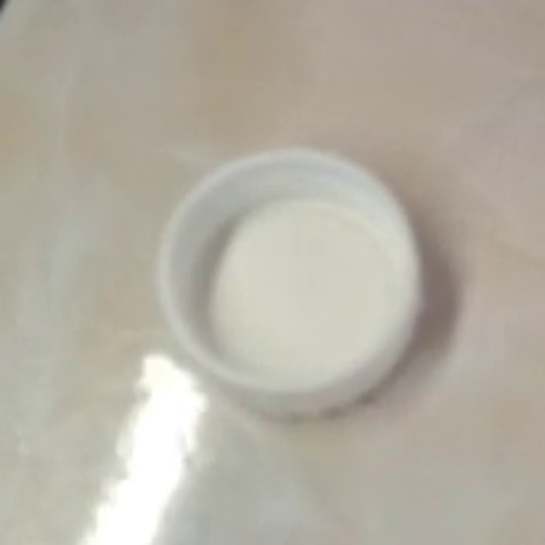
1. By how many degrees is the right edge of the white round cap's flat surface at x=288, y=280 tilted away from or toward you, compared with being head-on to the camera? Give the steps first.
Normal (right, down, forward): x=-0.13, y=-0.33, z=-0.93
Result: toward me by 7°
